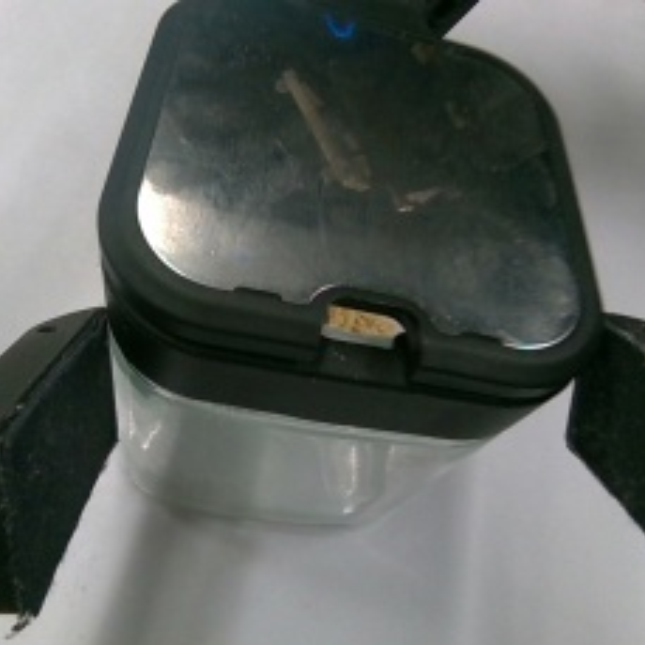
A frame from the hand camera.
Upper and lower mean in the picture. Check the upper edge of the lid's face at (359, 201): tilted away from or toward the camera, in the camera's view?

Away

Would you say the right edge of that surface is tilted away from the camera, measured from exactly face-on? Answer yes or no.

Yes

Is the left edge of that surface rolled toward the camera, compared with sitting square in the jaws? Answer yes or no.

Yes

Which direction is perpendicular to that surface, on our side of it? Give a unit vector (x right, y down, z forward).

(0.23, -0.48, -0.85)

